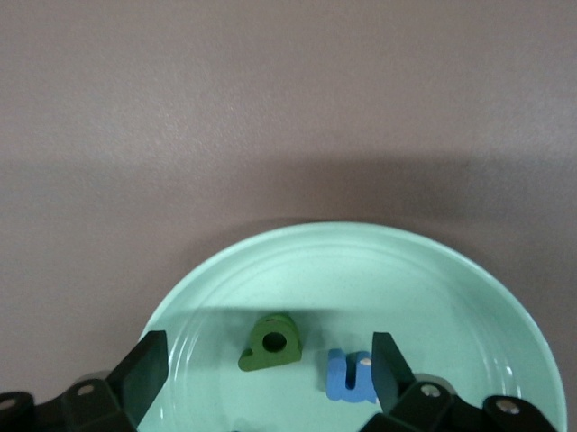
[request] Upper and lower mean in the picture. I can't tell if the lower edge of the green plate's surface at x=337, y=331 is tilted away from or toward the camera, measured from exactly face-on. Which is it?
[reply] Away.
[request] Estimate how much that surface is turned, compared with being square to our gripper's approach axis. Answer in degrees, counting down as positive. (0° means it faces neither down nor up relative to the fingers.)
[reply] 5
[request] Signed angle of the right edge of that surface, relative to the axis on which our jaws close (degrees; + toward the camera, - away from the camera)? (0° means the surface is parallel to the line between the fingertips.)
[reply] 5
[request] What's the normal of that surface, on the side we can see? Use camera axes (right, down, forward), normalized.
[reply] x=-0.09, y=0.17, z=-0.98
